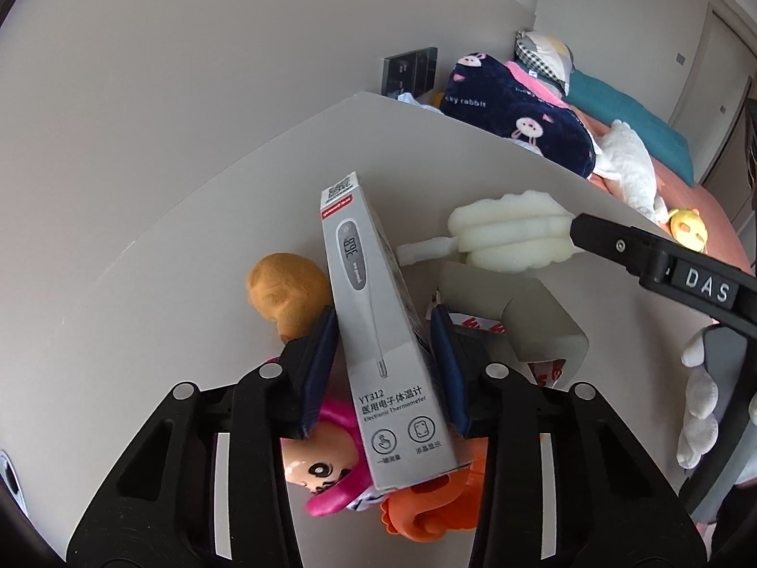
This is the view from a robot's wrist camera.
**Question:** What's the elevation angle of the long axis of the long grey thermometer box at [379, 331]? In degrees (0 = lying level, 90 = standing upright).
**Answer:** 8 degrees

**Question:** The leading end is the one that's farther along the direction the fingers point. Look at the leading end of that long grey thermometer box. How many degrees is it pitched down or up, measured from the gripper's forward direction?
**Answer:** 28 degrees up

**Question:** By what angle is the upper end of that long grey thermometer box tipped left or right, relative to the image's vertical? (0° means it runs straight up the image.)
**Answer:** 17 degrees left

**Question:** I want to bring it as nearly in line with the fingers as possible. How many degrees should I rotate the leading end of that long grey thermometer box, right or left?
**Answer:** turn it 17 degrees right

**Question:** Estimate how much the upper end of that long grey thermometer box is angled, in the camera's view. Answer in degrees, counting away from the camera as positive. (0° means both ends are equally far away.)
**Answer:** 41

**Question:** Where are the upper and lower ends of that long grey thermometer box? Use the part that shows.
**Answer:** [336, 177] and [427, 481]

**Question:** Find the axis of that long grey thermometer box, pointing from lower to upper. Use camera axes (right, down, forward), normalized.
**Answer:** x=-0.24, y=-0.75, z=0.62

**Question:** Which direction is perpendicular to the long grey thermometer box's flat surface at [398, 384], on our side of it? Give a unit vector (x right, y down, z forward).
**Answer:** x=-0.39, y=-0.53, z=-0.76

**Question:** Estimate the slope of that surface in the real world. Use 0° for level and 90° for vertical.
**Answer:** 27 degrees

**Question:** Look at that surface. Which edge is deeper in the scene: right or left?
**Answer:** left

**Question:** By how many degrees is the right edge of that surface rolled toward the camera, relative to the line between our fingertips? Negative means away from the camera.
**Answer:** 22

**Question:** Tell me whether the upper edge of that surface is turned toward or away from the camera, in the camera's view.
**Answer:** away

